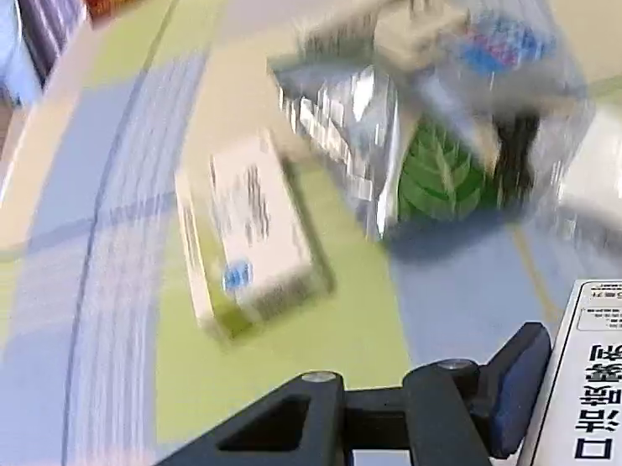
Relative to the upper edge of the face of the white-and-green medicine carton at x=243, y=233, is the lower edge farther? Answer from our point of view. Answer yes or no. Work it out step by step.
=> Normal (right, down, forward): x=-0.34, y=-0.62, z=-0.71
Result: no
